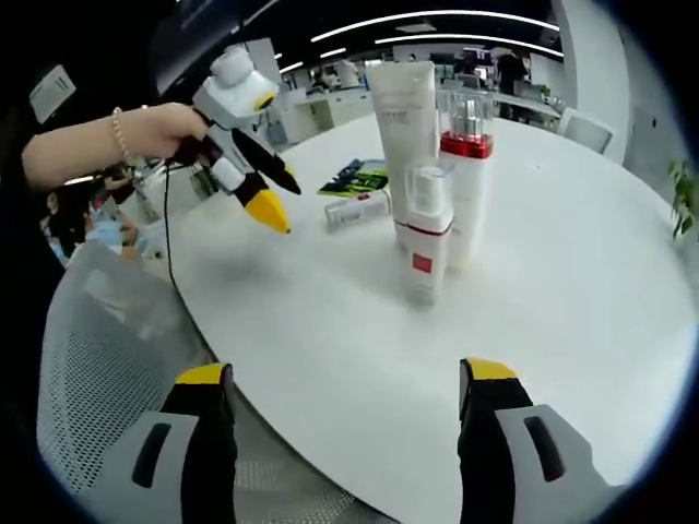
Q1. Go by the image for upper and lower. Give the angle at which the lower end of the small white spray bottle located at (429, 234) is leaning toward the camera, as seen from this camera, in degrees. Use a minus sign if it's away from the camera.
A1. -39

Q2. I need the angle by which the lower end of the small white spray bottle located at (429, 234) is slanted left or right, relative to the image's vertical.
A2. 2 degrees left

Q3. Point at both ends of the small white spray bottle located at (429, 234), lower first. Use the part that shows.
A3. (423, 303) and (429, 165)

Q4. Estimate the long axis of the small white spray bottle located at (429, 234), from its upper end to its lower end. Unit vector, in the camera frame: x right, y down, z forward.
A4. (0.17, 0.74, 0.65)

